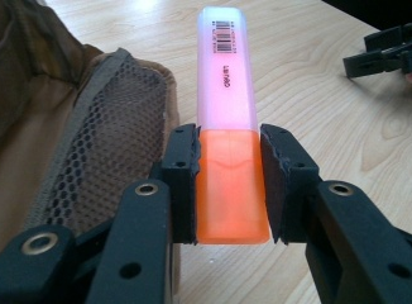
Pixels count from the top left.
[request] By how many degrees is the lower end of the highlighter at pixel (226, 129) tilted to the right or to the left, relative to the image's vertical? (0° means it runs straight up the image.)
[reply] Right by 3°
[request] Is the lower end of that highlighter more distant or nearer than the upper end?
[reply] Nearer
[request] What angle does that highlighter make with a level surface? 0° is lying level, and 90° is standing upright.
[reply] 11°
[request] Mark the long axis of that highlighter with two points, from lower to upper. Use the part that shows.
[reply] (232, 244) and (219, 6)
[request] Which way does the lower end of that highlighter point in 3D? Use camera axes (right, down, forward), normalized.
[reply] x=0.01, y=0.89, z=-0.46
